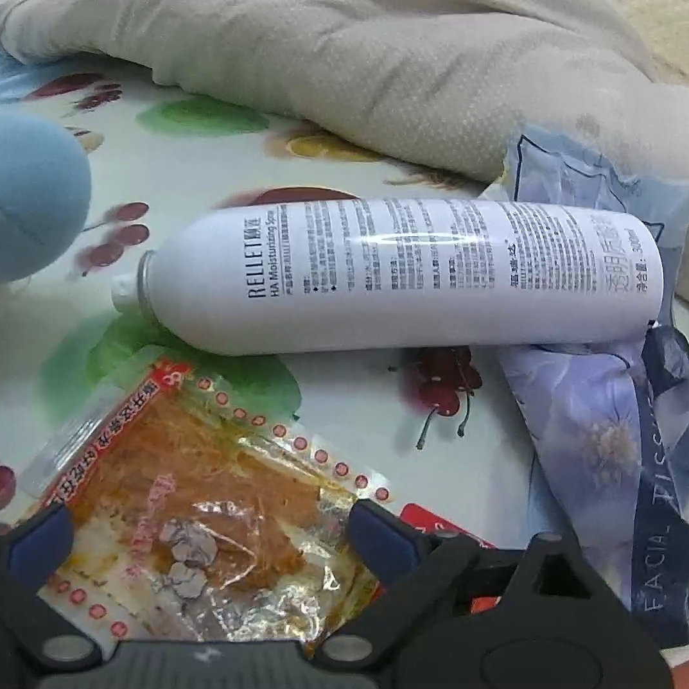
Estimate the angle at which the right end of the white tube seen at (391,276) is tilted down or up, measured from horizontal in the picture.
3 degrees up
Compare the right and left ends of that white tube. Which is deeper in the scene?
Right
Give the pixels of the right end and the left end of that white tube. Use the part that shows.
(662,278) and (113,302)
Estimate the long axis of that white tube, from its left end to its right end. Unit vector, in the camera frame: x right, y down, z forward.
x=0.99, y=-0.07, z=0.08
